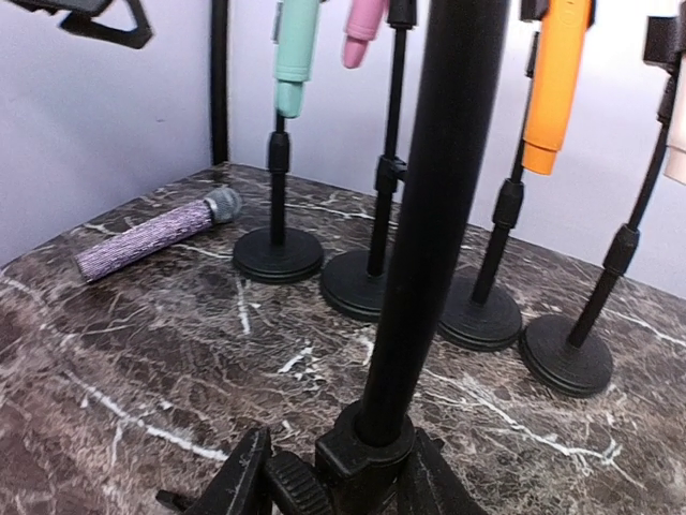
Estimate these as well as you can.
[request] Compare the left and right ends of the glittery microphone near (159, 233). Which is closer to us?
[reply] Left
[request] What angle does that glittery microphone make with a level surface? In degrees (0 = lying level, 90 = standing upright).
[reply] 2 deg
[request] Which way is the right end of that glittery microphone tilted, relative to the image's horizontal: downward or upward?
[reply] Up
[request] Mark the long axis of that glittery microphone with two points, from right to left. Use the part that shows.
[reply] (240, 198) and (80, 271)
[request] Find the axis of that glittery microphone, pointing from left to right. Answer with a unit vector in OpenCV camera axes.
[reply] x=0.60, y=-0.41, z=0.69
